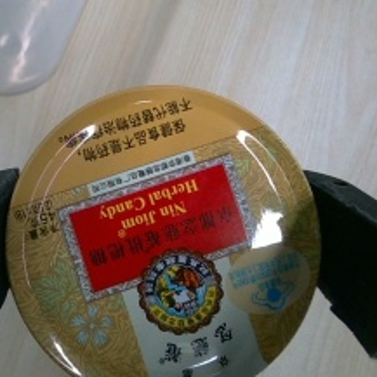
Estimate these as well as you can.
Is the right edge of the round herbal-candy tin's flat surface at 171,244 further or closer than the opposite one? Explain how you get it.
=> Normal (right, down, forward): x=0.20, y=-0.02, z=-0.98
Result: Further
